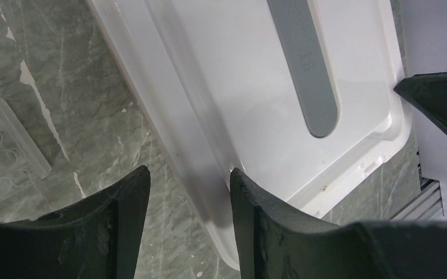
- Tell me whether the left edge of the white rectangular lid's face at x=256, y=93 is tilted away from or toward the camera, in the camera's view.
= toward
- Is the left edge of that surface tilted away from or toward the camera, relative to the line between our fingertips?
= toward
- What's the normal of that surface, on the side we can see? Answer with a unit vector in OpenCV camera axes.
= (0.48, 0.07, -0.87)
